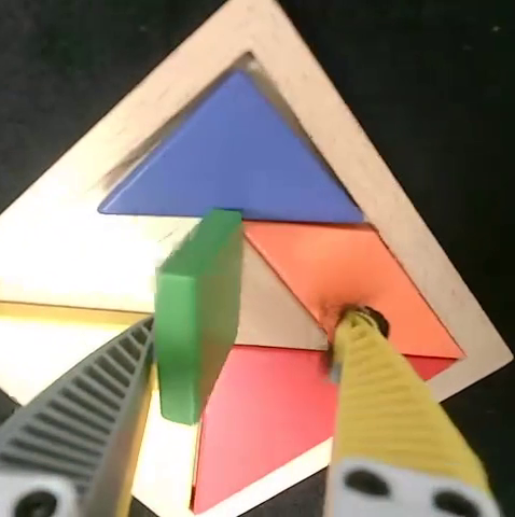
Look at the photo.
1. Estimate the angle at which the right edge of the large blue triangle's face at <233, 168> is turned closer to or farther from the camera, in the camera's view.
Farther by 2 degrees
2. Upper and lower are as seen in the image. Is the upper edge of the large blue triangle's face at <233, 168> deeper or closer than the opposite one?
Closer
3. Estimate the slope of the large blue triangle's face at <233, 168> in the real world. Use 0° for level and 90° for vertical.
1 degree
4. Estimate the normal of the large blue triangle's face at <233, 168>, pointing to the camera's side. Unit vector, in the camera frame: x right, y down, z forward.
[0.08, 0.43, -0.90]
